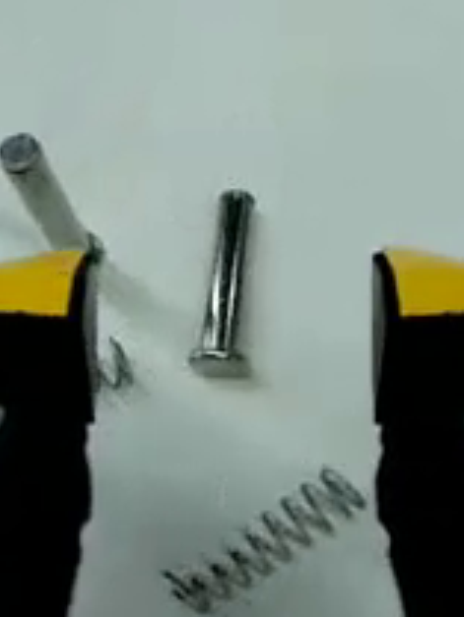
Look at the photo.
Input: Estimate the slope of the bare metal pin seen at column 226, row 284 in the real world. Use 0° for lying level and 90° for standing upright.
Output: 3°.
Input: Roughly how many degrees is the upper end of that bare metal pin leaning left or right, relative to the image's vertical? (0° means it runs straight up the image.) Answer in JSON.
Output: {"direction": "right", "degrees": 7}
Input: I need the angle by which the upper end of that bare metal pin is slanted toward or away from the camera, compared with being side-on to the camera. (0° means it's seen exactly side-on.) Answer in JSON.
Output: {"direction": "away", "degrees": 27}
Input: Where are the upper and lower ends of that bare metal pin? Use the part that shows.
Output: column 238, row 190 and column 214, row 377
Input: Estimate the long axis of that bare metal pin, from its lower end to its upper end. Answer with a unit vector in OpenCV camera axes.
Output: (0.10, -0.90, 0.41)
